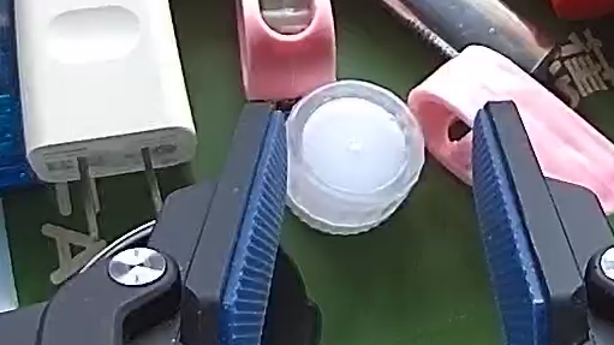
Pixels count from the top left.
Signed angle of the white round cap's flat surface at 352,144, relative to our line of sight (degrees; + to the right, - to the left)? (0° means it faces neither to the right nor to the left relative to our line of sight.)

11

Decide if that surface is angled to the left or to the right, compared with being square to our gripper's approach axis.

Right

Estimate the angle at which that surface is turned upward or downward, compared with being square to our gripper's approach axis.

Up by 43 degrees

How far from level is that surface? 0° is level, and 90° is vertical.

11 degrees

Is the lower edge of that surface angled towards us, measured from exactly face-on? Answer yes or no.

Yes

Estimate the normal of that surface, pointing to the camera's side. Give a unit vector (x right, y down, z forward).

x=0.12, y=-0.16, z=-0.98

